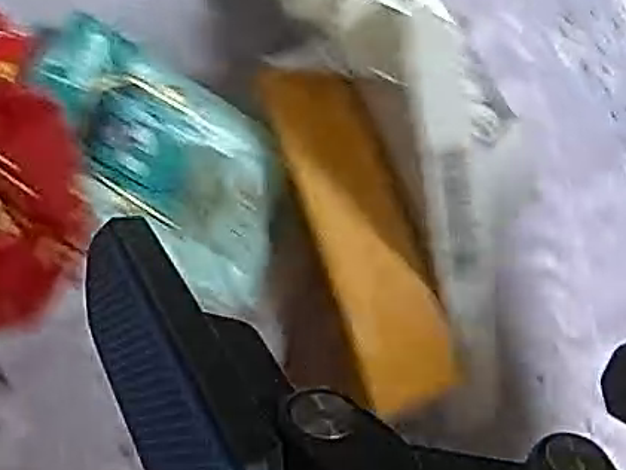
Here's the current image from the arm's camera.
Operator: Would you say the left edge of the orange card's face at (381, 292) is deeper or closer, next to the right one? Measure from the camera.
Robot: Closer
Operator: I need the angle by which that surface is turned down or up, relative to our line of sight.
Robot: 13° up
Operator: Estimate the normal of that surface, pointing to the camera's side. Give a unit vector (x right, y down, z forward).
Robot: (0.38, -0.25, -0.89)
